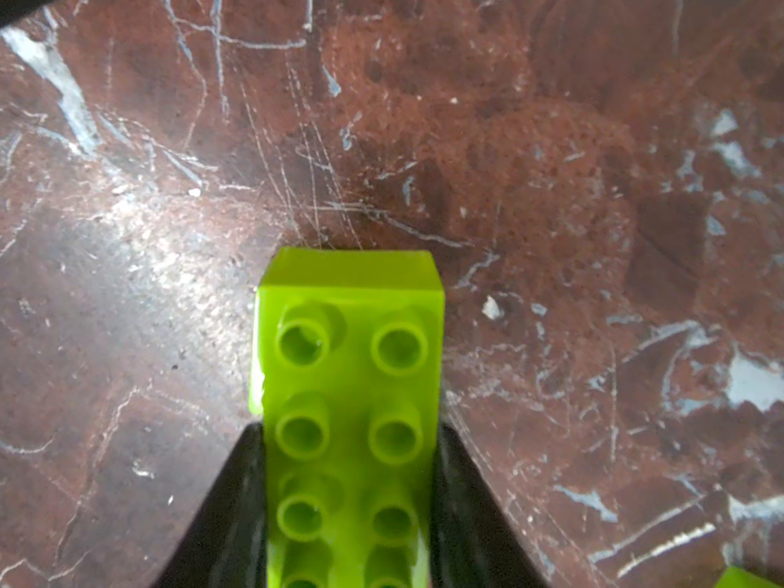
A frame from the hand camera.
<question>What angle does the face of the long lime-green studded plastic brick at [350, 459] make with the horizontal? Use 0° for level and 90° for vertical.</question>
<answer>2°.</answer>
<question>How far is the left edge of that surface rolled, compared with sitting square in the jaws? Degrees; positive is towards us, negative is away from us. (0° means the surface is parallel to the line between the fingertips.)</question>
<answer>-2</answer>
